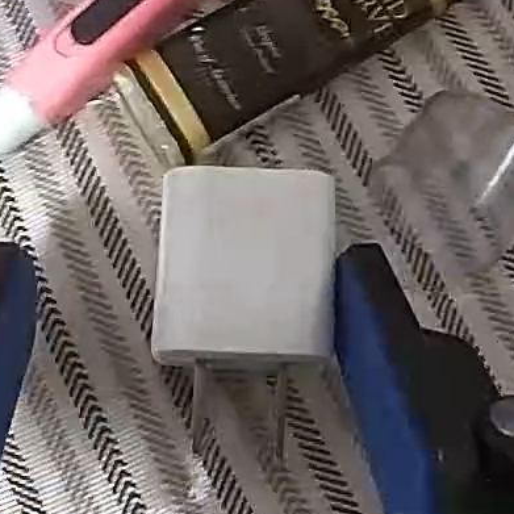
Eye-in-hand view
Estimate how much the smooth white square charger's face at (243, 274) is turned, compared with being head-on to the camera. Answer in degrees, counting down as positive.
-6
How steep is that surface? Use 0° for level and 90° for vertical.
9 degrees
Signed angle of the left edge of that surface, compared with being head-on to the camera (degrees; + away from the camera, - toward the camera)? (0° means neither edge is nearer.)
2
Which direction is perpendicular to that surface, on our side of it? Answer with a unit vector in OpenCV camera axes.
[-0.03, -0.12, -0.99]
